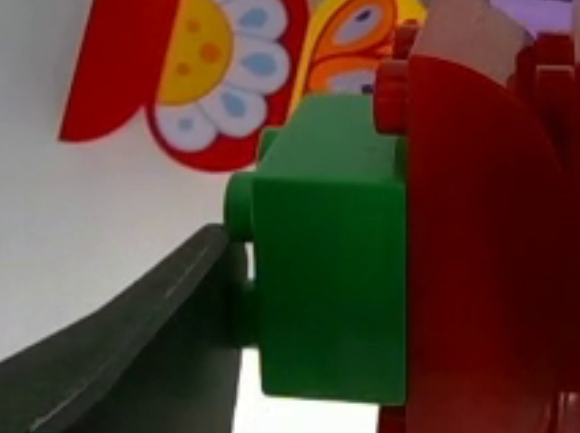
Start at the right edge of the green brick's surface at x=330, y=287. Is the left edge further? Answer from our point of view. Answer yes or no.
Yes.
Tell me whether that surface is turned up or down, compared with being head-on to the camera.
Down.
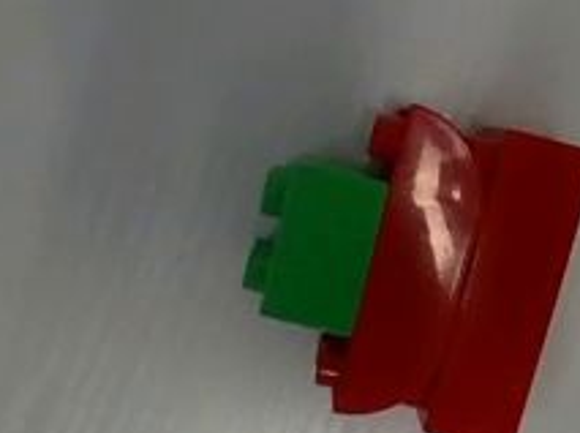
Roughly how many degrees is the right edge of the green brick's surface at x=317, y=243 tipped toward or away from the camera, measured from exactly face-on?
Toward by 2 degrees.
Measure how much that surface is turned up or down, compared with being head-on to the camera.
Down by 5 degrees.
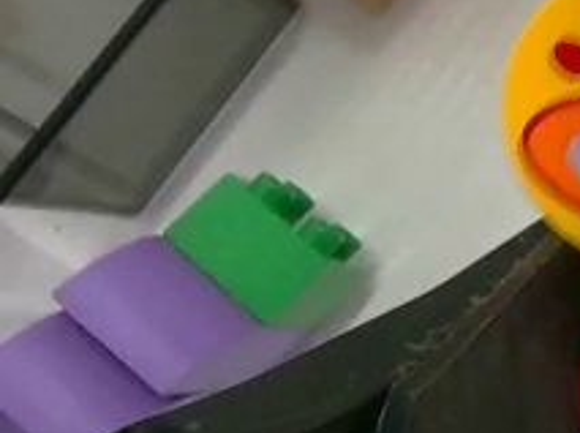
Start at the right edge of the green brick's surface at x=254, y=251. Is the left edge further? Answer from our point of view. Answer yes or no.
Yes.
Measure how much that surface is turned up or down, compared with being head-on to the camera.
Up by 7 degrees.
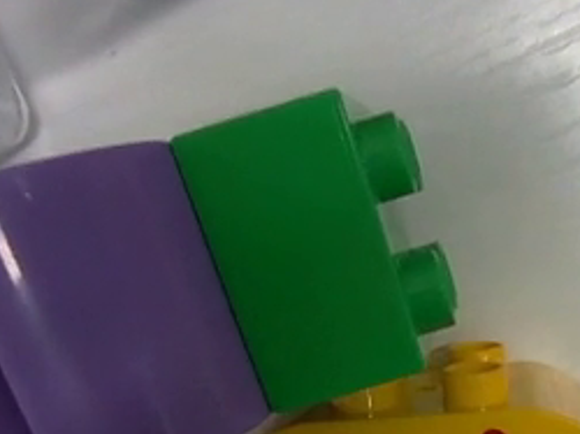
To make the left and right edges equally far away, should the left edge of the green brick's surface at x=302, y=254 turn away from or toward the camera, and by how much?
Turn it toward the camera by 7 degrees.
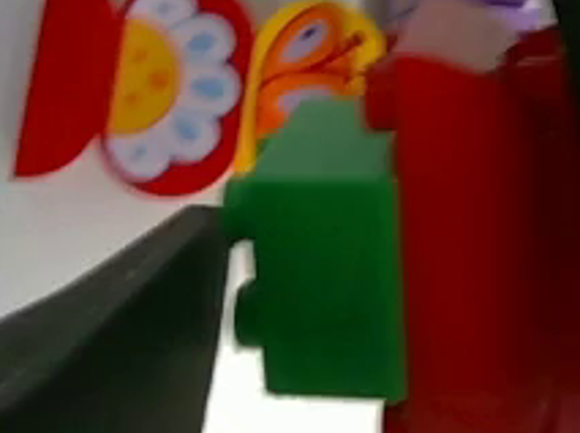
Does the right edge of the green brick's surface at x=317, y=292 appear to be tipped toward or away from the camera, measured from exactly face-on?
Toward.
